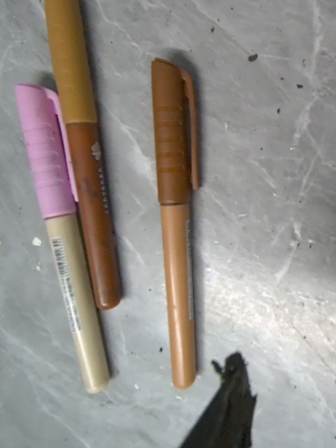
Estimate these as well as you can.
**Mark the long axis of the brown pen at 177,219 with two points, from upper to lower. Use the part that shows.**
174,60 and 181,389

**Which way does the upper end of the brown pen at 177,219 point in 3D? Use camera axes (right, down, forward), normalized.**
[-0.04, -0.98, -0.17]

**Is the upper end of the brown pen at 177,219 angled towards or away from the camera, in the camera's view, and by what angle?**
11 degrees towards

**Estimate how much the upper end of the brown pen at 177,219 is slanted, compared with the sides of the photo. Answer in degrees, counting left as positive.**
1

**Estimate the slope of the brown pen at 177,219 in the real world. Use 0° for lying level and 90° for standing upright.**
0 degrees

